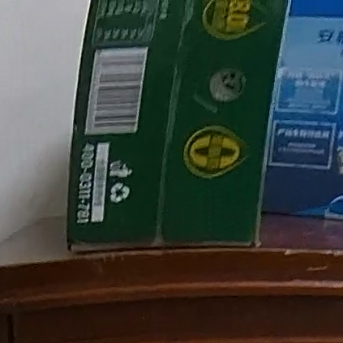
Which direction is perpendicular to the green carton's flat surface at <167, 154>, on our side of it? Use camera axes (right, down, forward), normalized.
(-0.03, -0.01, -1.00)
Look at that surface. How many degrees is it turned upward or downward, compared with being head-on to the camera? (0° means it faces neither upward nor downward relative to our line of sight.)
up by 2 deg
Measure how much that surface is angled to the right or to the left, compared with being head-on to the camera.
left by 2 deg
